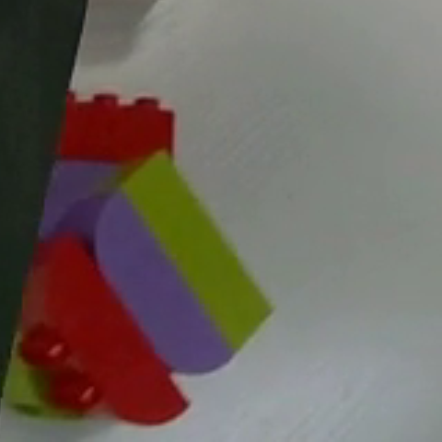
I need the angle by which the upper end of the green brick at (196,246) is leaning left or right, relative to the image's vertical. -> 36 deg left
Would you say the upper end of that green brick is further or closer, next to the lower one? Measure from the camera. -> Closer
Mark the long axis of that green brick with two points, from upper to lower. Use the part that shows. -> (137,165) and (257,330)
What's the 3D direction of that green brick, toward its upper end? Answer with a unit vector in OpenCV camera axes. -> [-0.60, -0.76, -0.24]
